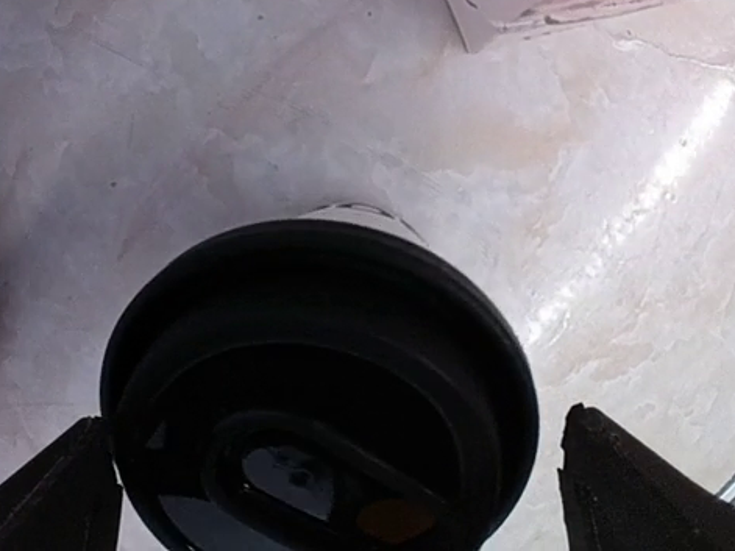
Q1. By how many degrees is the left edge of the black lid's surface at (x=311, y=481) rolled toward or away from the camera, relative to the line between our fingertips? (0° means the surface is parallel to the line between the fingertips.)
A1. 6° away

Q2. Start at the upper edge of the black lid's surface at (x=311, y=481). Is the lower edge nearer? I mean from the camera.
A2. no

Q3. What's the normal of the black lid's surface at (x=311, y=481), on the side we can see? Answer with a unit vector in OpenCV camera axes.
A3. [-0.04, 0.28, -0.96]

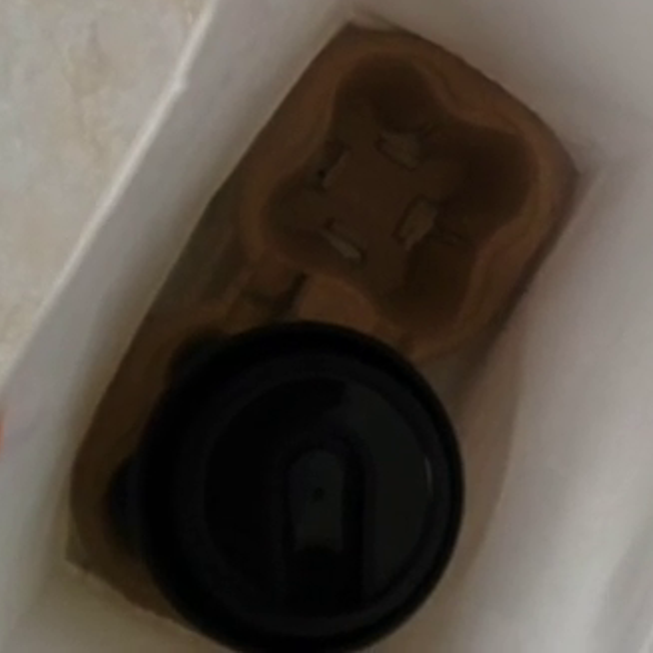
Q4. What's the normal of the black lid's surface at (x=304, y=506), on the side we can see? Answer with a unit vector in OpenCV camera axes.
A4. [0.15, -0.02, -0.99]

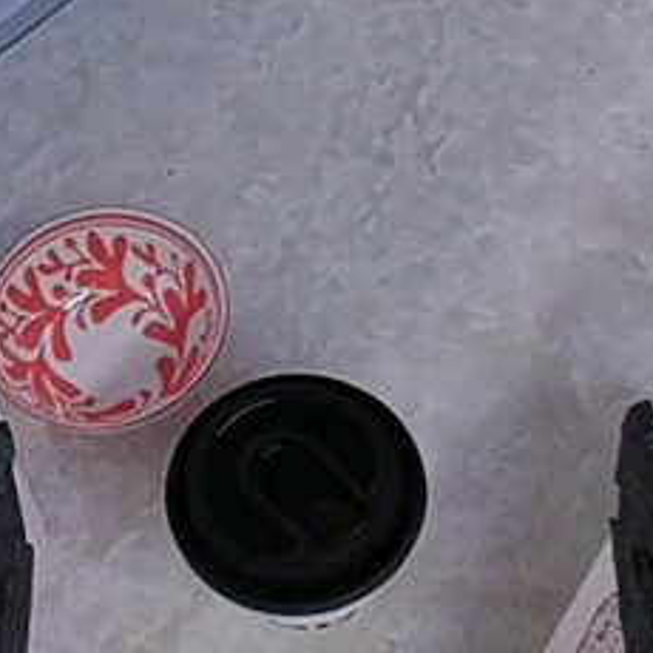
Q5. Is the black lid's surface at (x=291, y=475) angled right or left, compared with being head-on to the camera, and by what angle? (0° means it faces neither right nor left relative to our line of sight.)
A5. 2° left

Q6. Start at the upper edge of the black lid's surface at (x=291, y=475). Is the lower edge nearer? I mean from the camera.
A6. yes

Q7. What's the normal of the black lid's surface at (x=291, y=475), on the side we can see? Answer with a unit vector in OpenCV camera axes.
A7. [-0.01, -0.46, -0.89]

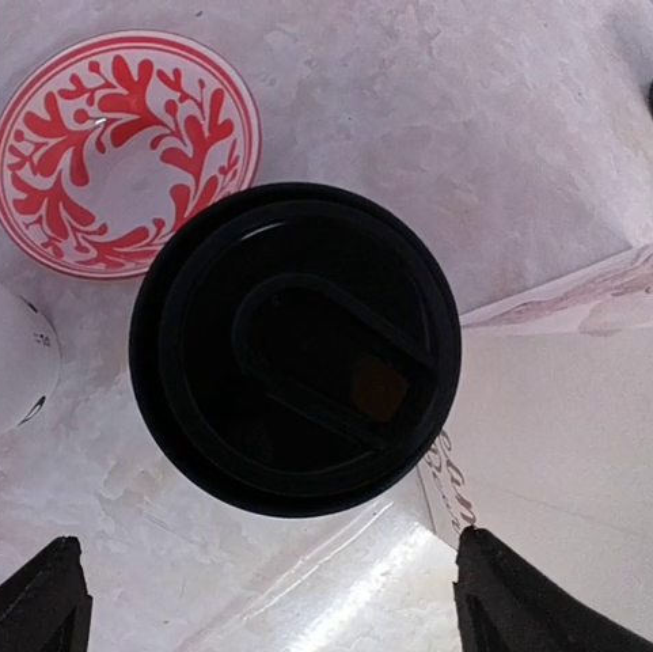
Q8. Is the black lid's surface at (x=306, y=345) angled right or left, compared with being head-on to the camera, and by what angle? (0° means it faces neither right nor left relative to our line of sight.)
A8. 8° right

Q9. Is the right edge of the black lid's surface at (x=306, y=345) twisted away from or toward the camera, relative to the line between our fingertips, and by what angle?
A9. 3° away

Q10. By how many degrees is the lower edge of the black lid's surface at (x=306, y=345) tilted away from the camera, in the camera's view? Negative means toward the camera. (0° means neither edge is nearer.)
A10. -2

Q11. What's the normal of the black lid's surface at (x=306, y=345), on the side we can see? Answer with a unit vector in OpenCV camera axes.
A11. [0.17, -0.08, -0.98]

